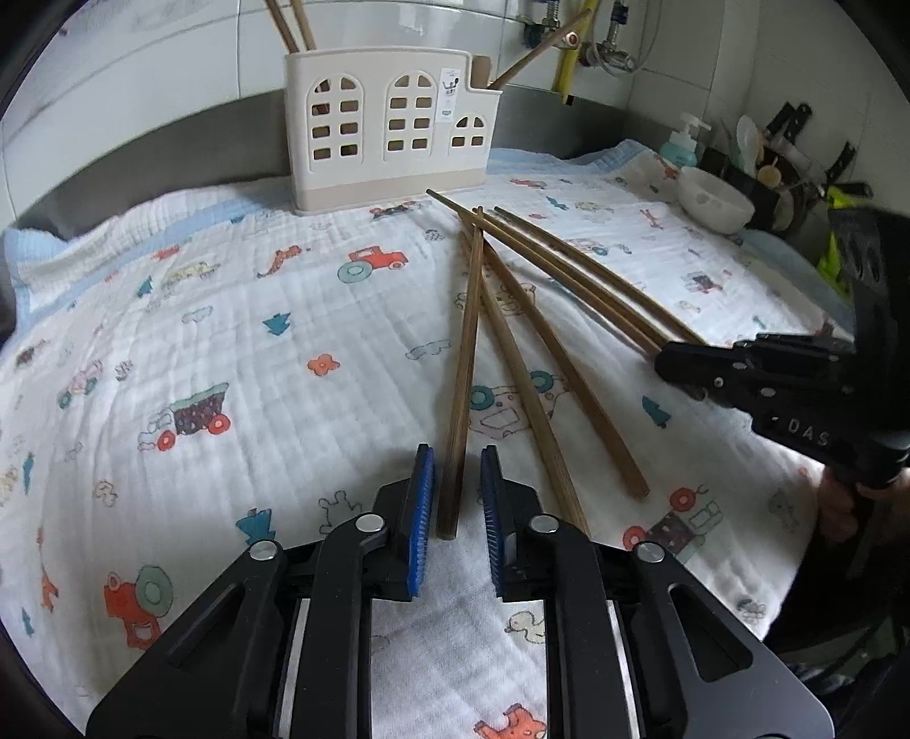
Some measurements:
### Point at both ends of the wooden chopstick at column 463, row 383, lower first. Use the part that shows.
column 444, row 539 and column 481, row 227

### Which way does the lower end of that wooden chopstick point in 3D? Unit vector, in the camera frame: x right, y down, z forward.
(-0.11, 0.77, -0.63)

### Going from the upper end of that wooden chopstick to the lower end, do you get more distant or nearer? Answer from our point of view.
Nearer.

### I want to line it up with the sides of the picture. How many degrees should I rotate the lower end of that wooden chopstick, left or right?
Turn it 7° right.

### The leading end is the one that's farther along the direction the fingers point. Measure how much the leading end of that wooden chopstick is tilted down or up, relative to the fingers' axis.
35° up.

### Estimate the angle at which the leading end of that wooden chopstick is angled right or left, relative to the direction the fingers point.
7° right.

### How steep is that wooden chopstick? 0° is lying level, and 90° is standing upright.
2°.

